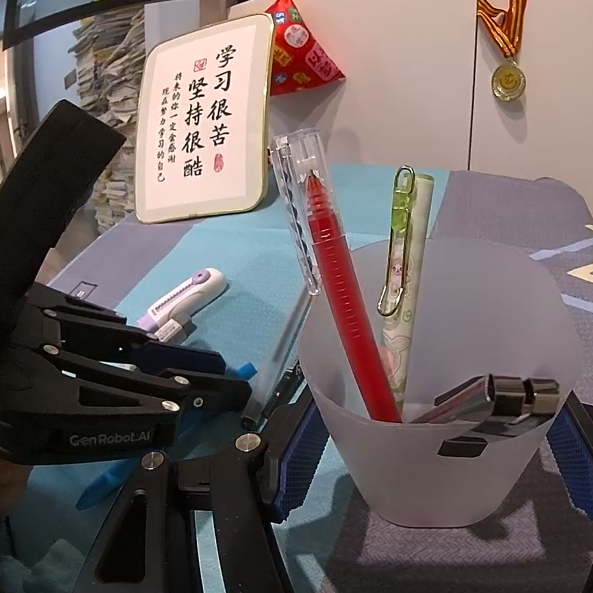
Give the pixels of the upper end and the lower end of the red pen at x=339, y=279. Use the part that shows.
x=300, y=131 and x=390, y=425
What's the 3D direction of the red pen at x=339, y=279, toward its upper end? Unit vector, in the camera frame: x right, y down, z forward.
x=-0.31, y=-0.95, z=-0.10
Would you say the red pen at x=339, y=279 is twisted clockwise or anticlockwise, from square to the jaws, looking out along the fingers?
anticlockwise
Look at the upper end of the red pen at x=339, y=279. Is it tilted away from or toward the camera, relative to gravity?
away
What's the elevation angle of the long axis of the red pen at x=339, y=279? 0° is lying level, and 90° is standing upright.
59 deg
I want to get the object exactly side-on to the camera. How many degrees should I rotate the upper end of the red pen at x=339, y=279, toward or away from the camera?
turn it 7 deg away from the camera
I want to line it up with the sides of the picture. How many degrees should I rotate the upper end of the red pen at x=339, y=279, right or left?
turn it 17 deg right
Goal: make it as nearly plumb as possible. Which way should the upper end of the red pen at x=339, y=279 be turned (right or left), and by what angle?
turn it 9 deg right
